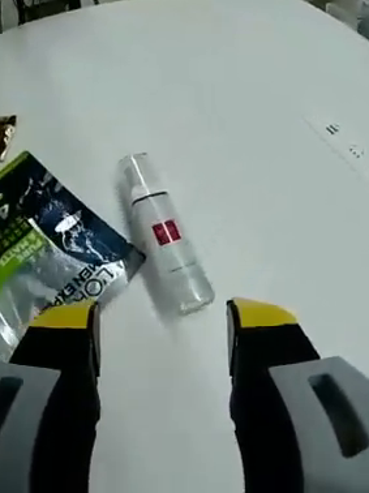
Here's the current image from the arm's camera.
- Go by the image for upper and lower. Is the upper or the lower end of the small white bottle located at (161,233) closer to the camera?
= The lower end.
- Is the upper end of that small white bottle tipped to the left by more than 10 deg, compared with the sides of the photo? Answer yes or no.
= Yes.
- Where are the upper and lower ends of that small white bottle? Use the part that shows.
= (129,155) and (195,311)
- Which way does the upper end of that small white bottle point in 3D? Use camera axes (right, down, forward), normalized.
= (-0.39, -0.87, 0.30)
